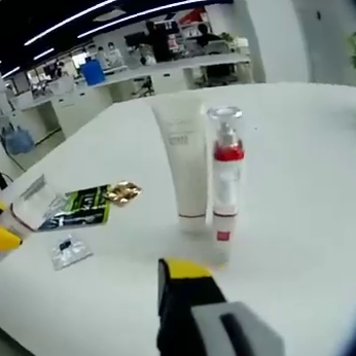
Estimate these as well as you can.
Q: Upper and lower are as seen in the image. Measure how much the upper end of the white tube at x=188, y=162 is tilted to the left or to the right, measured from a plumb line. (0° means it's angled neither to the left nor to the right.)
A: Left by 2 degrees.
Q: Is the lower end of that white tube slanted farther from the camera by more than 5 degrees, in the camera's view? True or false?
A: True.
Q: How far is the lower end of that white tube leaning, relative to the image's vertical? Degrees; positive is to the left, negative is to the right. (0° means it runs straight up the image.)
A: -9
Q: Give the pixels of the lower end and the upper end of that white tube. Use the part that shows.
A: x=194, y=231 and x=173, y=93
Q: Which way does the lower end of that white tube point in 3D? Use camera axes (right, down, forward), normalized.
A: x=0.15, y=0.86, z=0.49
